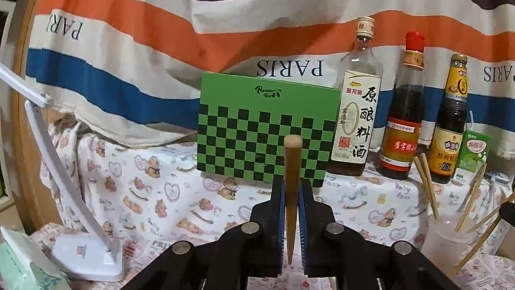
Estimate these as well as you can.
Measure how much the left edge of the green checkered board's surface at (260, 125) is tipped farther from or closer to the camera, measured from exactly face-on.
6 degrees farther from the camera

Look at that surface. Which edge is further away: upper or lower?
The lower edge

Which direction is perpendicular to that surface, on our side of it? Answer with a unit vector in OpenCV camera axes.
x=-0.12, y=0.29, z=-0.95

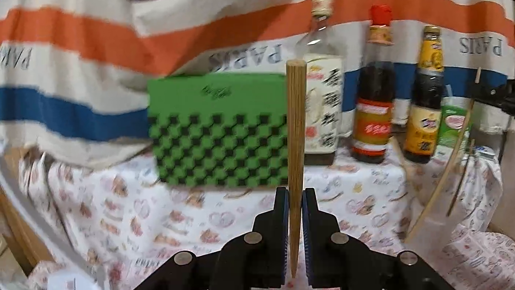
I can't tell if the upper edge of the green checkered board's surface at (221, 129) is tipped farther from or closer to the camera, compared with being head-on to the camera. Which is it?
Closer to the camera

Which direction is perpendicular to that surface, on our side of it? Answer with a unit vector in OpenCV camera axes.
x=0.02, y=0.36, z=-0.93

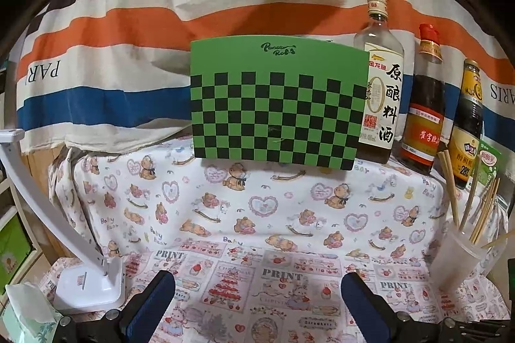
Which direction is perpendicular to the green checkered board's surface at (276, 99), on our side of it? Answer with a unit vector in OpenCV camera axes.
x=-0.12, y=0.40, z=-0.91

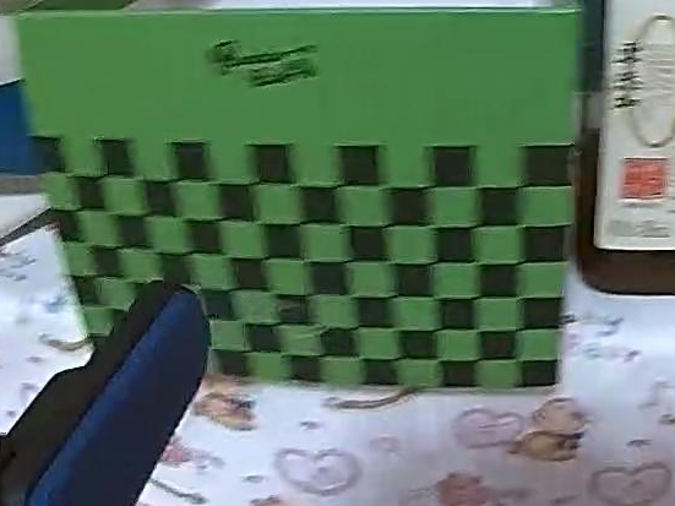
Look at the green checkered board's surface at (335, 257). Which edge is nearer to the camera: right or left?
The right edge

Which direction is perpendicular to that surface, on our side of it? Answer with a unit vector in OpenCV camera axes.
x=-0.17, y=0.54, z=-0.82

